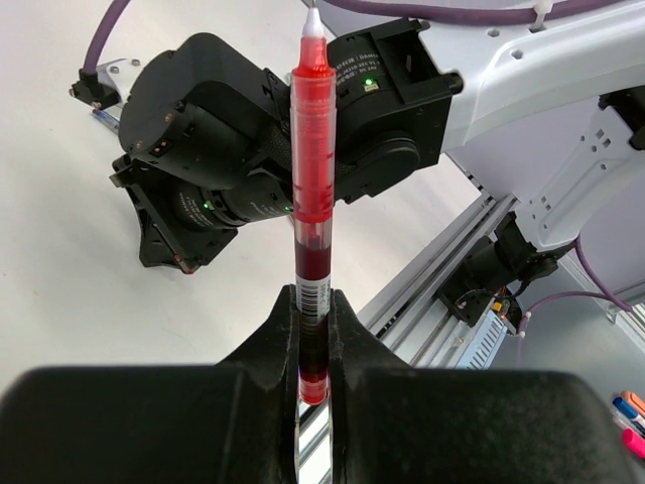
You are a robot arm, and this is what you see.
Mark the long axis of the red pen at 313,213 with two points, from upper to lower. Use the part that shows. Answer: 314,7 and 313,404
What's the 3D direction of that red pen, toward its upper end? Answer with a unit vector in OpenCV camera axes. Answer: x=0.01, y=-0.86, z=-0.51
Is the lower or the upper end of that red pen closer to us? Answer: Upper
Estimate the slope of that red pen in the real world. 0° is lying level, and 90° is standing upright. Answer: 55°
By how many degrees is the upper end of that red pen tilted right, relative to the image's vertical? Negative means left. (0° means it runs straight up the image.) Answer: 0
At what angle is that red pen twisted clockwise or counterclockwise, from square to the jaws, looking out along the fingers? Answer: 0°
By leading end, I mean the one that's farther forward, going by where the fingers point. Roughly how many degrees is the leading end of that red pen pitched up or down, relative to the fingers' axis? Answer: 72° up
